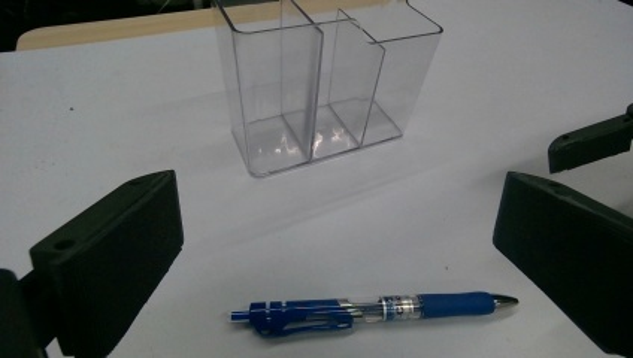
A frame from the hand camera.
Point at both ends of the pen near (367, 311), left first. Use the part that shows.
(230, 321) and (516, 298)
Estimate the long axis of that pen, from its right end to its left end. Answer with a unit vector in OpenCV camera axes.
[-0.99, 0.02, -0.12]
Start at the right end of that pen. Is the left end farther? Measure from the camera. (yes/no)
No
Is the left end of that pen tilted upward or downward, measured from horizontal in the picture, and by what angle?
Downward by 4 deg
